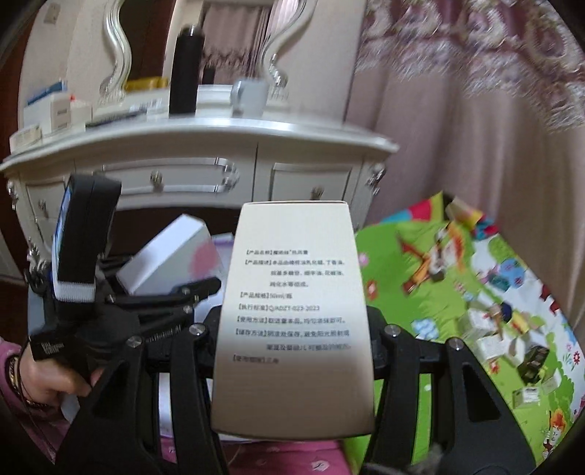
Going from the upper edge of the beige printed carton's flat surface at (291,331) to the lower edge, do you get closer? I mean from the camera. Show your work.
Normal (right, down, forward): (-0.02, -0.56, -0.83)
Result: yep

